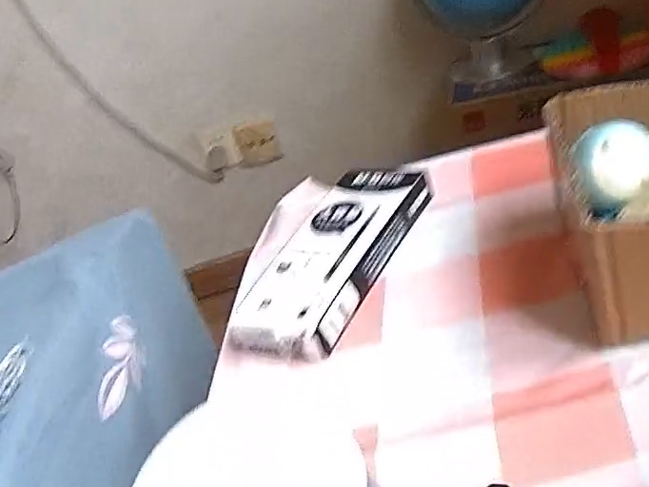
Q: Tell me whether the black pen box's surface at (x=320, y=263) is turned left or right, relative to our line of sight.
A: Left
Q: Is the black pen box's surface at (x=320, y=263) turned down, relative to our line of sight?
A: Nope
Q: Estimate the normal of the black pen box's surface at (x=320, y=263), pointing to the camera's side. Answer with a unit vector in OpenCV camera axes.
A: (-0.33, -0.80, -0.51)
